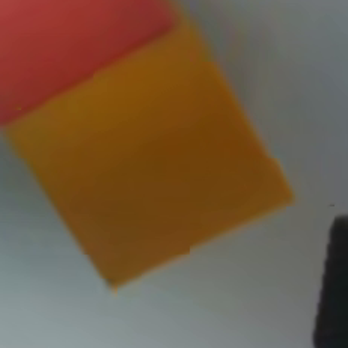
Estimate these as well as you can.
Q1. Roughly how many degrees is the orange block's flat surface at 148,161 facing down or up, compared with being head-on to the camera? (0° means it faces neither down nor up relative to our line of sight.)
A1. down by 19°

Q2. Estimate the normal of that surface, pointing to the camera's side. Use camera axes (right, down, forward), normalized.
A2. (0.21, 0.33, -0.92)

